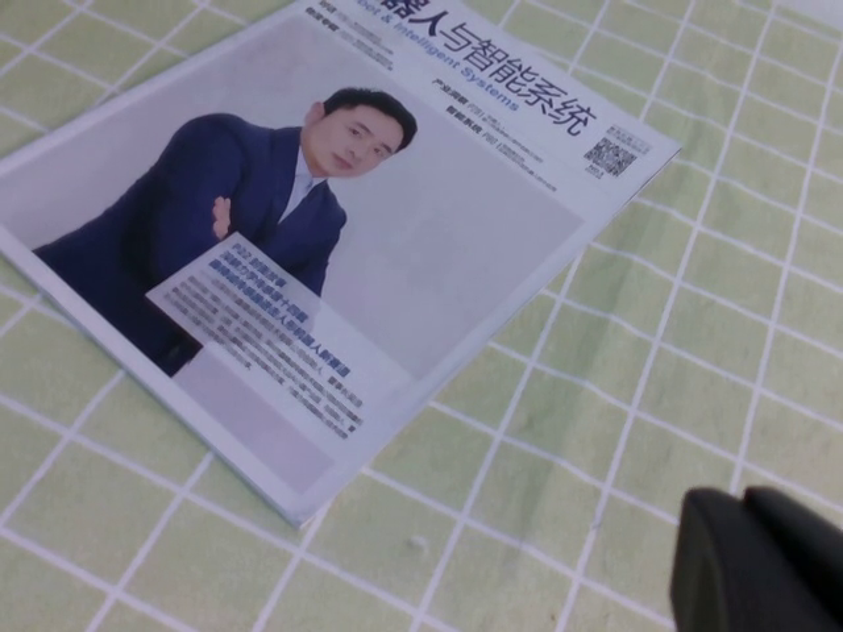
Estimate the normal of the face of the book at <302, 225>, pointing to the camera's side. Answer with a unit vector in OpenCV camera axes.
x=0.16, y=-0.52, z=-0.84
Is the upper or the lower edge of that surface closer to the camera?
lower
